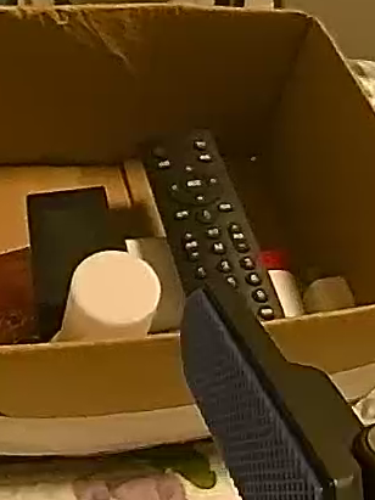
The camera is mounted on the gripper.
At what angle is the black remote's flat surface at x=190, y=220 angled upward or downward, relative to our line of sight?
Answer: 39° upward
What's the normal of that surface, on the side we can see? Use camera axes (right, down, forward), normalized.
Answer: (0.09, -0.60, -0.80)
